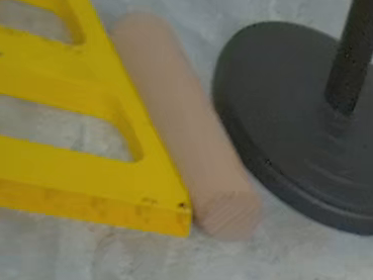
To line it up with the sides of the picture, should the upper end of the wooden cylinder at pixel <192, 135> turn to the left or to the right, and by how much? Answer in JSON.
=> {"turn": "right", "degrees": 27}
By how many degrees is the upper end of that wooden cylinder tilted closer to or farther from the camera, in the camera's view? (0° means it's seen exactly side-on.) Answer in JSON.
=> {"direction": "farther", "degrees": 43}
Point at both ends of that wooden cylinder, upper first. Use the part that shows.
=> <131, 13> and <244, 239>
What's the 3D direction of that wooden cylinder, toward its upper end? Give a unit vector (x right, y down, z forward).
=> (-0.29, -0.67, 0.68)
